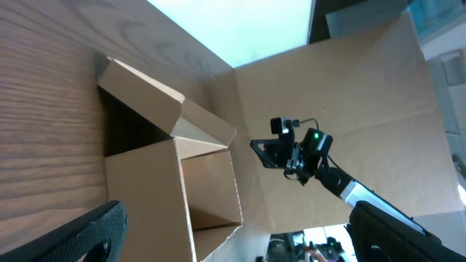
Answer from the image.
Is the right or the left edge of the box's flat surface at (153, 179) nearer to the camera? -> Right
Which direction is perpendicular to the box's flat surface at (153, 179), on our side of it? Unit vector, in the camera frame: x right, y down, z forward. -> [-0.31, -0.10, -0.94]
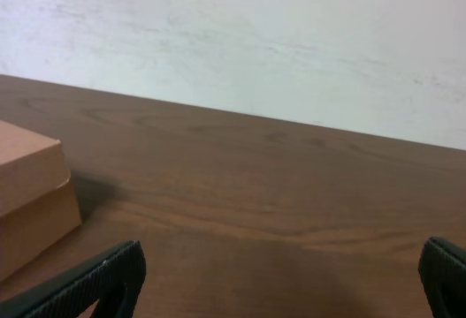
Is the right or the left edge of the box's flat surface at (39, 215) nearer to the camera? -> Left
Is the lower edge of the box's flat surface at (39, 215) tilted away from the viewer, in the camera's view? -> Yes
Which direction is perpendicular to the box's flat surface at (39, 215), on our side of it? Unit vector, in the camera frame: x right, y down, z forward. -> [0.89, 0.36, -0.28]
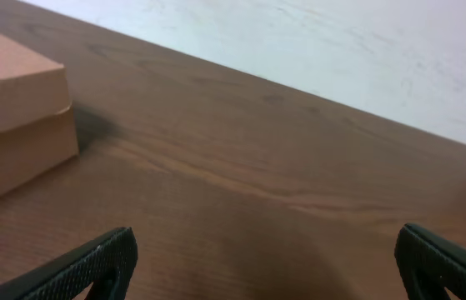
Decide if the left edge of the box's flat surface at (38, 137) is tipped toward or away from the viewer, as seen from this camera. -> Toward
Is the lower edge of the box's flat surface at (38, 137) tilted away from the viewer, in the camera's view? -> Yes
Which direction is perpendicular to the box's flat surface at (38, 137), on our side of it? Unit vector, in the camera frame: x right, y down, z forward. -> [0.85, 0.50, -0.20]
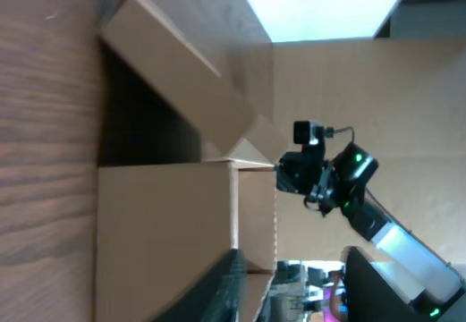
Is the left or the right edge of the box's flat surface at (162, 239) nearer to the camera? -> Right
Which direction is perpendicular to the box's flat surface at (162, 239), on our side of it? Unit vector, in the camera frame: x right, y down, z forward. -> [-0.29, 0.01, -0.96]
